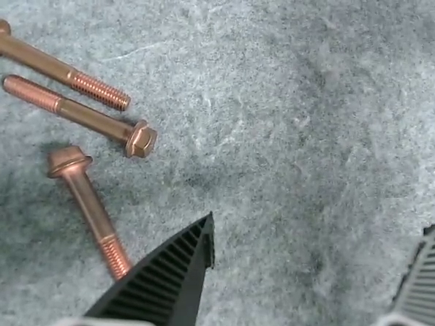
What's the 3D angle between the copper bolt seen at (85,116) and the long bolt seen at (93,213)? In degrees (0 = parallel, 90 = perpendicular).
39°

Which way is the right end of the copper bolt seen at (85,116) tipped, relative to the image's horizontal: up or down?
down

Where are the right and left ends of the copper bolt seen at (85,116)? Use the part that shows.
(153,147) and (4,80)

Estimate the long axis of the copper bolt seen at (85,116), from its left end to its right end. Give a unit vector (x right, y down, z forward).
[0.91, 0.41, -0.04]

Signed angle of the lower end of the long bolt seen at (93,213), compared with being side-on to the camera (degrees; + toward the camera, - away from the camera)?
3

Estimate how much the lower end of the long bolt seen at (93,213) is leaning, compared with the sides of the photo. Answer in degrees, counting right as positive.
27

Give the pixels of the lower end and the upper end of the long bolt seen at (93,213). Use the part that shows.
(126,275) and (60,148)

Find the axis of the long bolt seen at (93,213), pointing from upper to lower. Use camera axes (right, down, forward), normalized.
[0.45, 0.89, -0.03]

